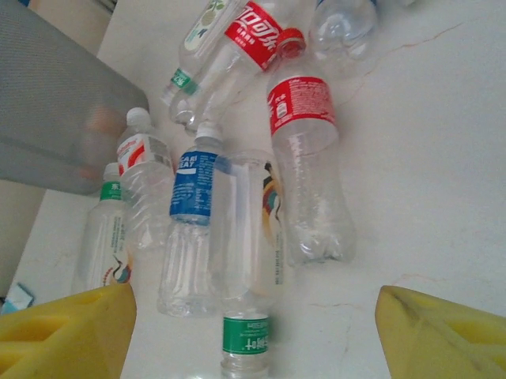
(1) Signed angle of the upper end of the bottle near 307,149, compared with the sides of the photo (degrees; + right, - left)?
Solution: -8
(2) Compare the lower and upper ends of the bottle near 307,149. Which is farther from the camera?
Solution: upper
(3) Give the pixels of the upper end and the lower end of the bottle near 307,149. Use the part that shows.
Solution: 291,28 and 322,262
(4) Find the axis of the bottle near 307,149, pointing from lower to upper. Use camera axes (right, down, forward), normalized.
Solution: [-0.06, -0.95, 0.31]
